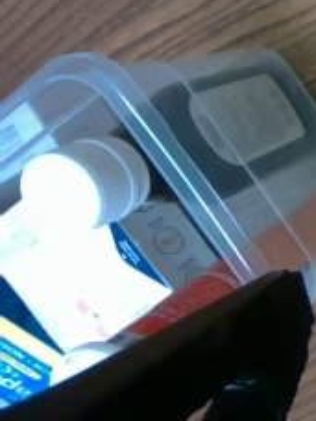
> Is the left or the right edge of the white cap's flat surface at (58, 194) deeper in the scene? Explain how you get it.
Normal (right, down, forward): x=-0.64, y=0.39, z=-0.66
Result: left
